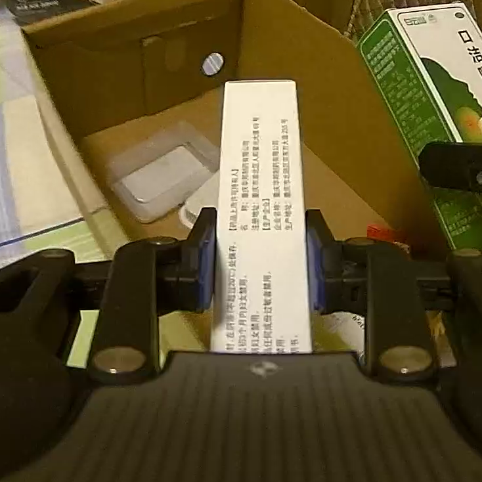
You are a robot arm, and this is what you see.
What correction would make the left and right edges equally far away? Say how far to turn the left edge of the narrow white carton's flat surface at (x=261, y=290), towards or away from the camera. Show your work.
Normal (right, down, forward): (-0.09, -0.34, -0.94)
Result: Turn it towards the camera by 3 deg
